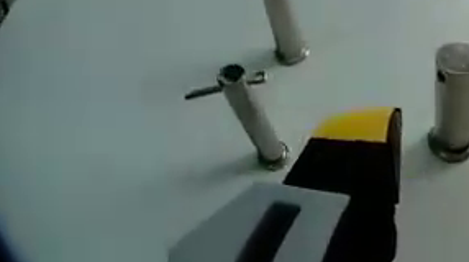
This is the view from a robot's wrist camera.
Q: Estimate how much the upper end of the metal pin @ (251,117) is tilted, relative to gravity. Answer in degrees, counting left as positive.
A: 2
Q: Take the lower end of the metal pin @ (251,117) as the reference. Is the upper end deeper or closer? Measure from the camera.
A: closer
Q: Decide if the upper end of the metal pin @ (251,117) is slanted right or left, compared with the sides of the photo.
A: left
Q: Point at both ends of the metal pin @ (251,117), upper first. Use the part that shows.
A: (225,66) and (282,166)
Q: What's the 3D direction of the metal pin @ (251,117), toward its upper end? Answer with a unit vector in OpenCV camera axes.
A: x=-0.37, y=-0.58, z=-0.72
